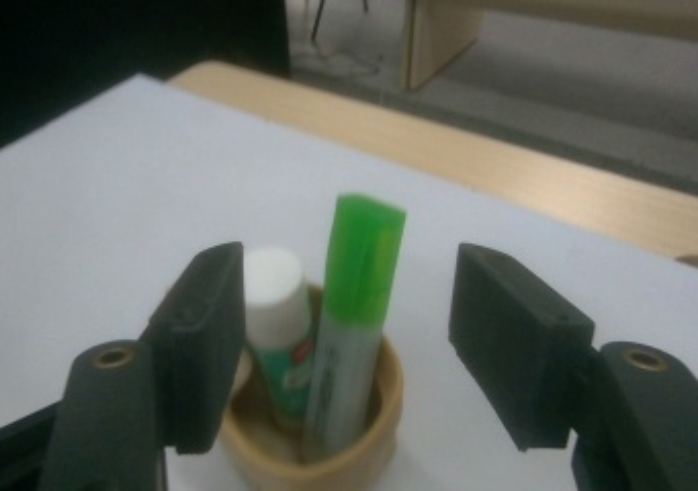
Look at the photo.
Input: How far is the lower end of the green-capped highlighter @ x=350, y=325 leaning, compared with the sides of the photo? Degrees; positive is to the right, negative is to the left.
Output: -10
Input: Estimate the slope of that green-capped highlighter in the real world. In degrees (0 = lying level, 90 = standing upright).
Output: 59°.
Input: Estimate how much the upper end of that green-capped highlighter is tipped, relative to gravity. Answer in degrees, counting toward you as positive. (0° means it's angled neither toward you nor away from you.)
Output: -29
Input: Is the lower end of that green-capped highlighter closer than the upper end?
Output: No.
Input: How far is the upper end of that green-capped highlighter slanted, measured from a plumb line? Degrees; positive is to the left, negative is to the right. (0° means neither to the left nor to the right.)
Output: -12
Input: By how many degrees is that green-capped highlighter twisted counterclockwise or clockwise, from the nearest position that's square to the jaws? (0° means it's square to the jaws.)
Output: Clockwise by 7°.
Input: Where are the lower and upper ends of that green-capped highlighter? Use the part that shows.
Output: x=326, y=465 and x=372, y=197
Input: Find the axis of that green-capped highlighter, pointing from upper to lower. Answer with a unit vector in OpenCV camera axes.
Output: [-0.15, 0.95, 0.29]
